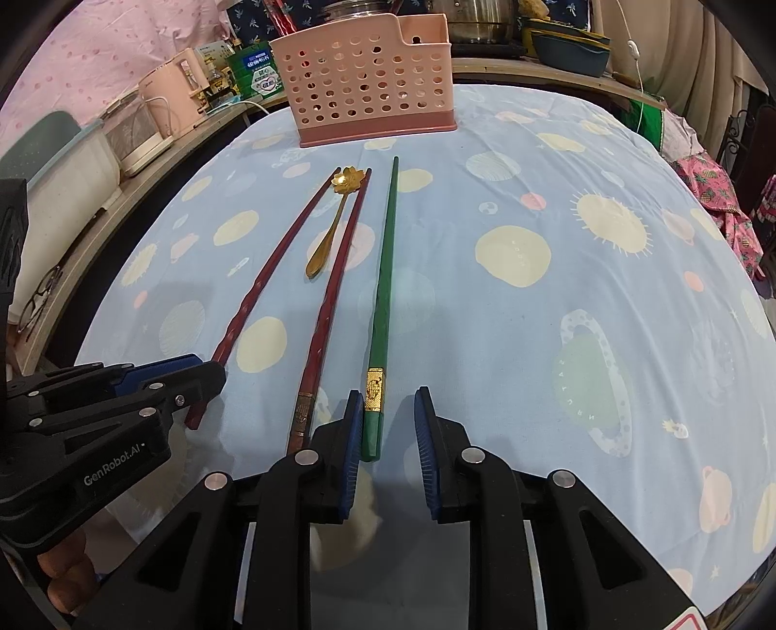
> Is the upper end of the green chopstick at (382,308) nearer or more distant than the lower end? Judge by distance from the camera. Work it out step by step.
Ends: upper (396,156); lower (369,461)
Axis, lower to upper (right, down, forward): [0.06, -0.82, 0.57]
Result: More distant
